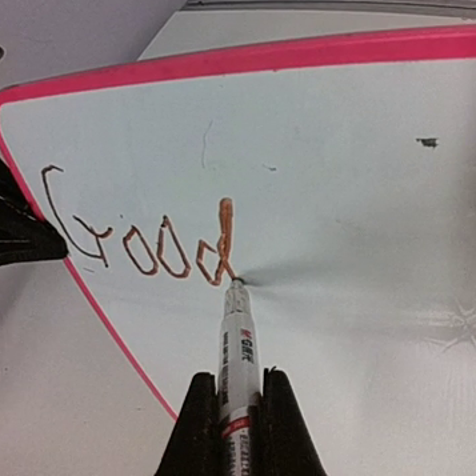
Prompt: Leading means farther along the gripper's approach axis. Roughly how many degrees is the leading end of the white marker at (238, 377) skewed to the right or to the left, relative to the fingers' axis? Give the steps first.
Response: Ends: upper (238, 280); lower (239, 475)
Axis, lower to upper (right, down, forward): x=0.00, y=-0.27, z=0.96
Fingers: x=0.01, y=-0.60, z=0.80
Result: 0 degrees

